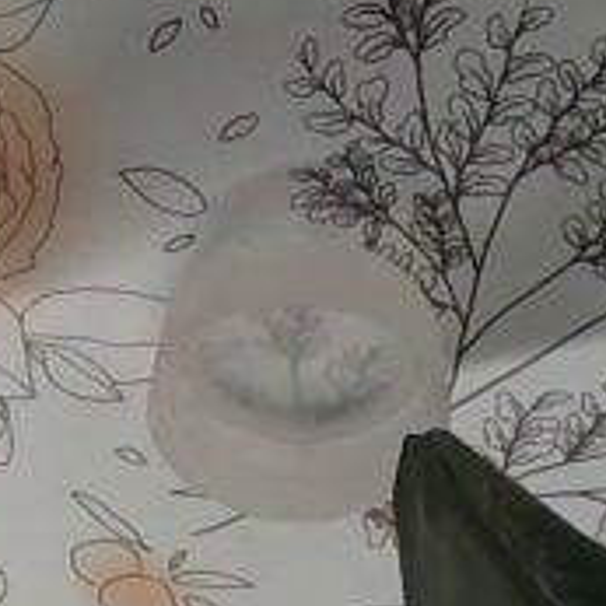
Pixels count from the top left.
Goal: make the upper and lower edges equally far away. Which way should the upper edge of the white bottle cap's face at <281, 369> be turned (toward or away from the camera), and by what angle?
Turn it 38 deg away from the camera
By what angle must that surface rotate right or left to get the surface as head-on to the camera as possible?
Turn it 6 deg right
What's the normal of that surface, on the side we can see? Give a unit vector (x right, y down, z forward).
(-0.06, 0.58, -0.81)
